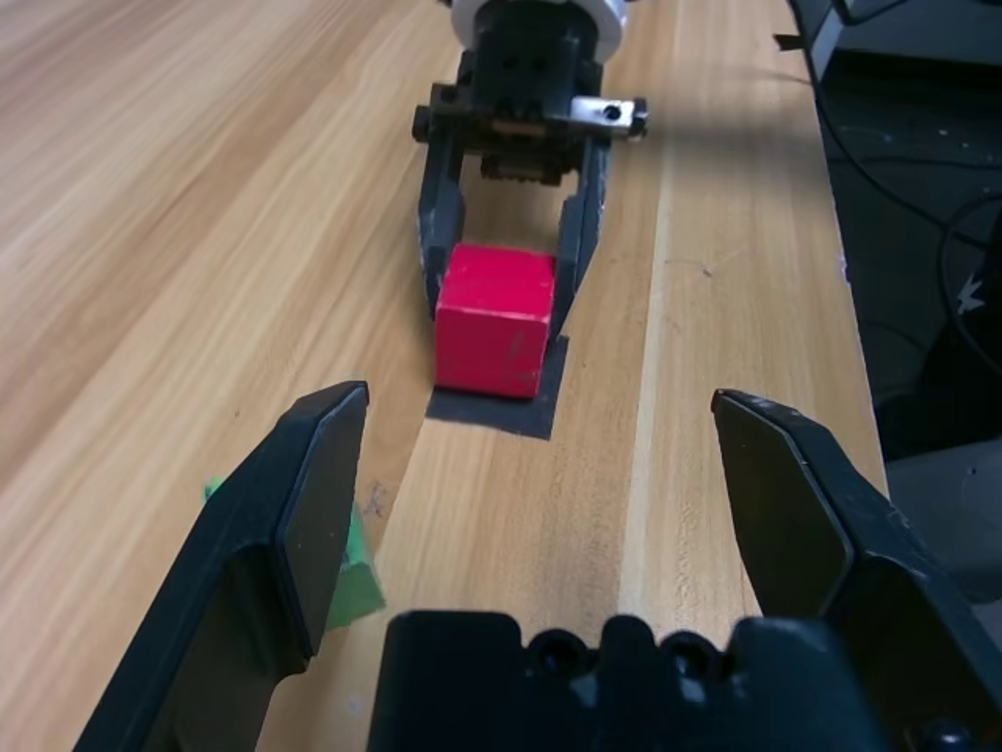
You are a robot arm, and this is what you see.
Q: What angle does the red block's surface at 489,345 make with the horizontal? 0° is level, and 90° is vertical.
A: 81°.
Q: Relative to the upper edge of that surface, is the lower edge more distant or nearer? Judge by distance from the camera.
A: More distant.
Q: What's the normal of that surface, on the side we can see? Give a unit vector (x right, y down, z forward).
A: [-0.13, 0.67, -0.73]
